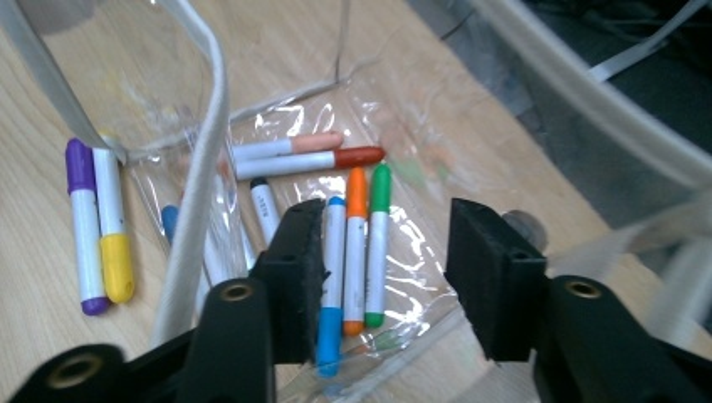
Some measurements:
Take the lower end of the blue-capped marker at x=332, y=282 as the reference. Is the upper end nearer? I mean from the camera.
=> No.
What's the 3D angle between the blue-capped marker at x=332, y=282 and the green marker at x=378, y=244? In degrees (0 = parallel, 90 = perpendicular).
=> 3°.
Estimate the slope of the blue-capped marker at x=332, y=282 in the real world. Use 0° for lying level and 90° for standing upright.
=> 1°.
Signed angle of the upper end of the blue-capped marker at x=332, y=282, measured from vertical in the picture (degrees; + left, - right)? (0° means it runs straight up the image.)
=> -3
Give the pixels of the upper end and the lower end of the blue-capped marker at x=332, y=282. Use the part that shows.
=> x=337, y=197 and x=327, y=377
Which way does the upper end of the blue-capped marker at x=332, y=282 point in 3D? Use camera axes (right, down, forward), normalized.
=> (0.03, -0.91, 0.42)
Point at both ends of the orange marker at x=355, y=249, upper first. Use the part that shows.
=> x=357, y=168 and x=353, y=335
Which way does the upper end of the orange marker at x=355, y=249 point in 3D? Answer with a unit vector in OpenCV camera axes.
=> (0.02, -0.92, 0.38)
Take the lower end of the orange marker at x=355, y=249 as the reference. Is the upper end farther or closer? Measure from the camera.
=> Farther.
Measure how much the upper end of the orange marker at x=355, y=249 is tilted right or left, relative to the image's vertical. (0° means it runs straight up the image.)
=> 1° right.
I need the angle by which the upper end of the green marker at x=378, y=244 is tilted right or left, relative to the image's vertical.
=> 3° right.
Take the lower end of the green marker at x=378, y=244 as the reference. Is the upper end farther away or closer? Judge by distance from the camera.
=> Farther away.
